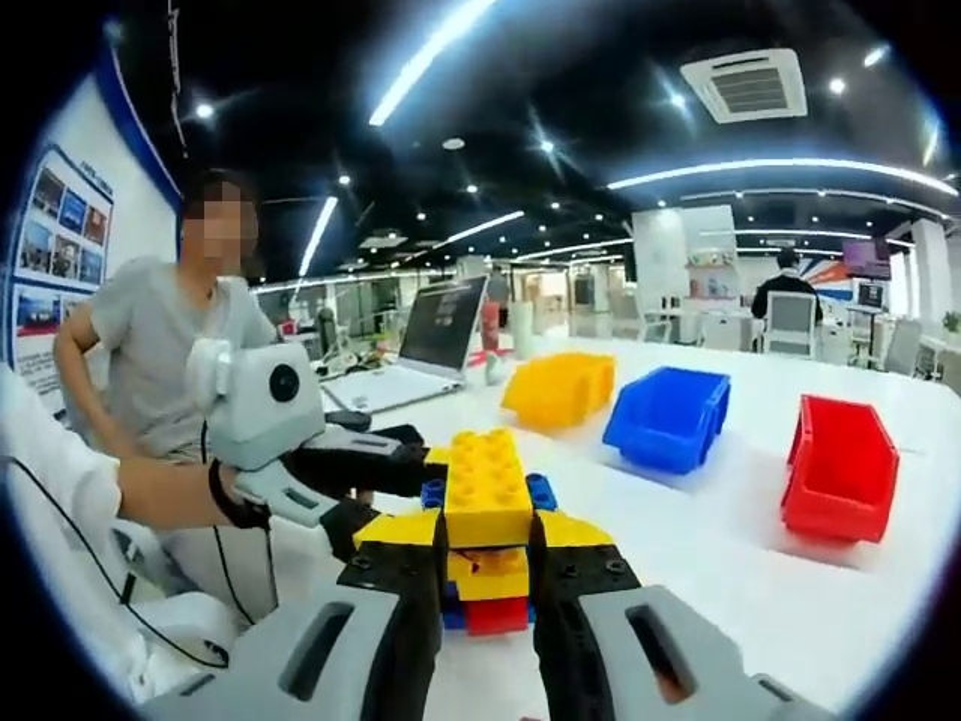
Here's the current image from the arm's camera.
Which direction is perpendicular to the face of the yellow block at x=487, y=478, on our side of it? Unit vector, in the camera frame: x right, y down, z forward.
[-0.06, -0.96, -0.26]
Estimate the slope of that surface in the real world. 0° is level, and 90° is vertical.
5 degrees.
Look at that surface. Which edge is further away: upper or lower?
Upper.
